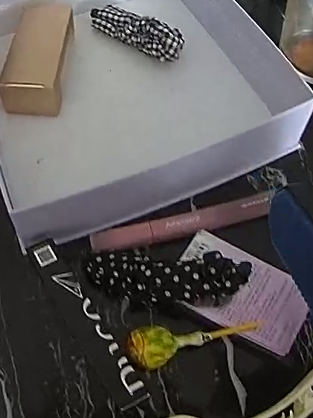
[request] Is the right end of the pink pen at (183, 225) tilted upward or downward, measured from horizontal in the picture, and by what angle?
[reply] 14 deg up
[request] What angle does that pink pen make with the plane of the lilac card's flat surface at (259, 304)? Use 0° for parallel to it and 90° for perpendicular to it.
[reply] 1 deg
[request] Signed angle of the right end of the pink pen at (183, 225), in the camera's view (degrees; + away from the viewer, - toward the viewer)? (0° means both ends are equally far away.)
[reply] 14
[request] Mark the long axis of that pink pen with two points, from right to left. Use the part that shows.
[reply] (274, 200) and (90, 244)
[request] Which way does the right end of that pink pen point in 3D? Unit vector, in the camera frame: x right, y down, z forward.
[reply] (0.96, -0.20, 0.18)
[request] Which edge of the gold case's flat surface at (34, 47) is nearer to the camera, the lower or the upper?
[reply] lower
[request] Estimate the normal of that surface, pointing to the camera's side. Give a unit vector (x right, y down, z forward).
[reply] (0.08, -0.45, -0.89)
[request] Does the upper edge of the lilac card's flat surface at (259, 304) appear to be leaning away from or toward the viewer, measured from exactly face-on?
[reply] away
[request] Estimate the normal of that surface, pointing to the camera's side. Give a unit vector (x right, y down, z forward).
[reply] (0.06, -0.45, -0.89)
